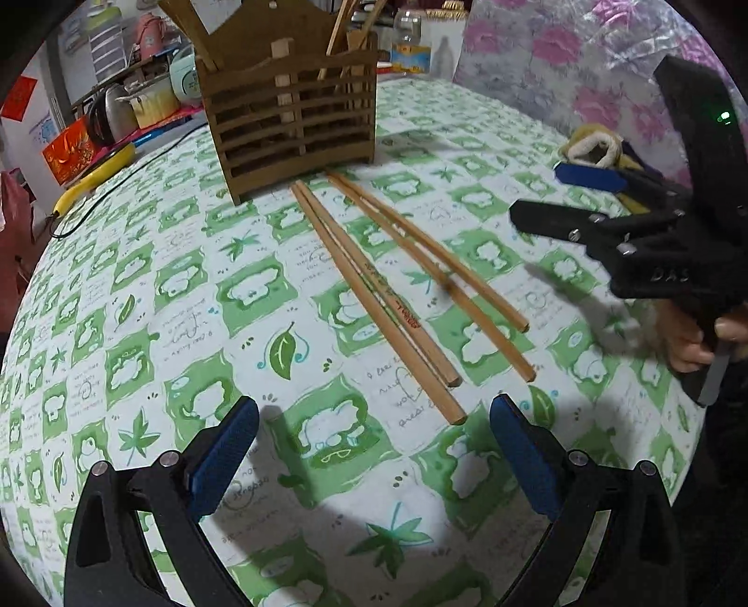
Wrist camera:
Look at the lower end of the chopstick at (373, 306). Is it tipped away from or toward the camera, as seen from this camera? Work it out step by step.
Ends: lower (457, 426); upper (289, 186)
Axis, upper to lower (right, down, forward): (0.49, 0.70, -0.53)
Result: toward

